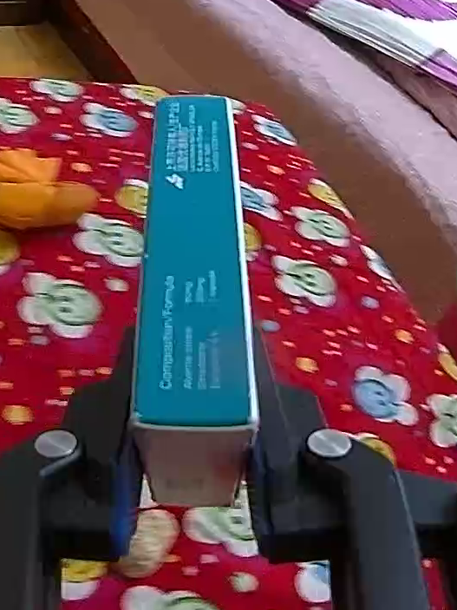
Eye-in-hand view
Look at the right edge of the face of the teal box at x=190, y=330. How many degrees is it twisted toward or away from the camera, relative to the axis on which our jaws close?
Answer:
toward by 2°
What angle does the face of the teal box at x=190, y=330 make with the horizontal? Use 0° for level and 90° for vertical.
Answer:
20°
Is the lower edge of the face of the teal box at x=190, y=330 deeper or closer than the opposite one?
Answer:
closer
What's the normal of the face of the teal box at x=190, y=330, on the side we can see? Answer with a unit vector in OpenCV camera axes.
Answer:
[0.03, -0.51, -0.86]
